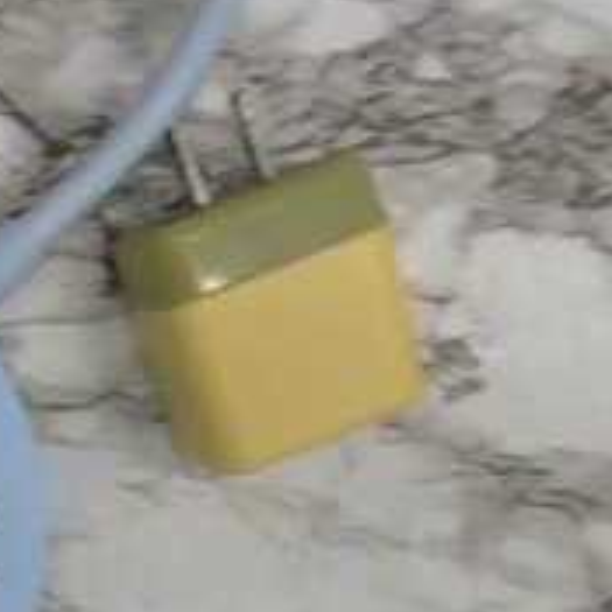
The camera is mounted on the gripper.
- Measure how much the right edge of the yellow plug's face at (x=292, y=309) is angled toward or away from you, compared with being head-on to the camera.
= 22° away
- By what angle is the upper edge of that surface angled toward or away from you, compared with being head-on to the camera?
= 2° toward
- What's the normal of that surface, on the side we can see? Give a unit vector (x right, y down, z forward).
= (0.38, 0.03, -0.92)
